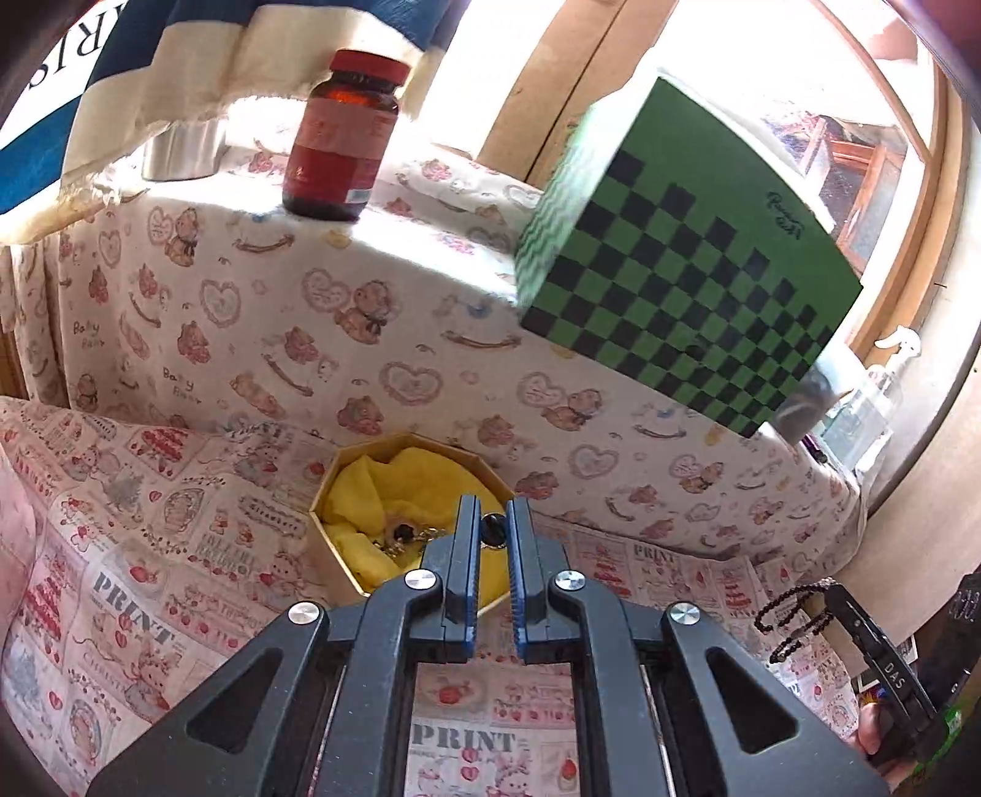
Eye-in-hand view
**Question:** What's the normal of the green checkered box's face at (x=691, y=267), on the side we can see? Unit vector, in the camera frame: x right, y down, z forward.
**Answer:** [-0.04, 0.61, -0.79]

